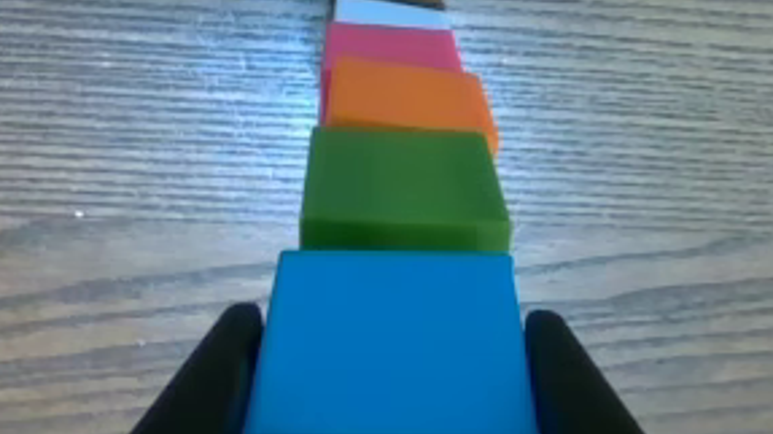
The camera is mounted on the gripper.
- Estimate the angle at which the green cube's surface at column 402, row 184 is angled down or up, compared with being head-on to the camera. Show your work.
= Normal (right, down, forward): [0.02, -0.84, -0.54]
Result: 59° up
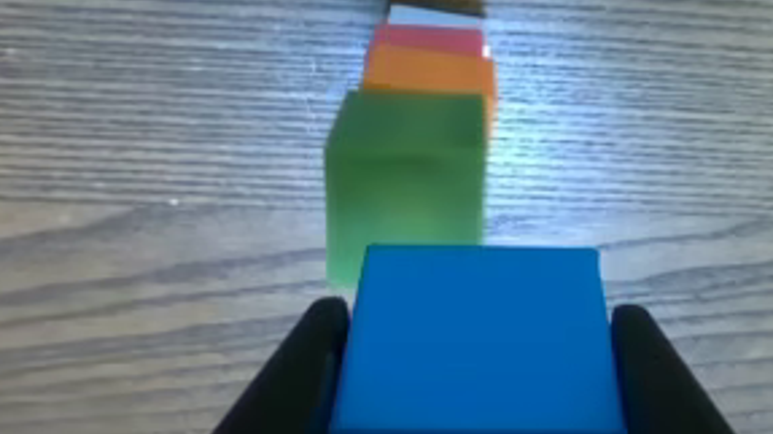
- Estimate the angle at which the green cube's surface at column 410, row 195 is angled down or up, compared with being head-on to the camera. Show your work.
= Normal (right, down, forward): [-0.05, 0.35, -0.94]
Result: 19° down
